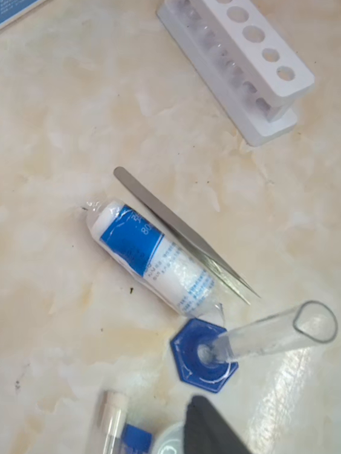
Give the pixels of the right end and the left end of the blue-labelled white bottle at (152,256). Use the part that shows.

(218,312) and (91,205)

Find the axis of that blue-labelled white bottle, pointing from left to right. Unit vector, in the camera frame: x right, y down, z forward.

(0.79, 0.61, -0.04)

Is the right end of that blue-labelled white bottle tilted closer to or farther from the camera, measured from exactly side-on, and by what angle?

2 degrees closer.

